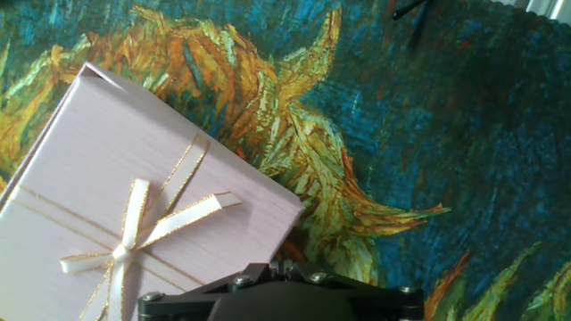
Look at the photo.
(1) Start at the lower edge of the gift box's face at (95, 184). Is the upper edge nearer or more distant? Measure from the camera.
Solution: nearer
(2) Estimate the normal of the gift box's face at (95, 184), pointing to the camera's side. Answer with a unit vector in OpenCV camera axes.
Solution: [0.05, 0.13, -0.99]
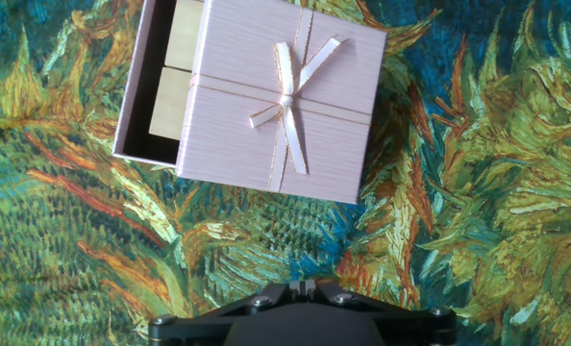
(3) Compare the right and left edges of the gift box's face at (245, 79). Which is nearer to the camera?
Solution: the left edge
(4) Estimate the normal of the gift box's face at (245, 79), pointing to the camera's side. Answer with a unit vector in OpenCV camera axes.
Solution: [0.26, 0.07, -0.96]
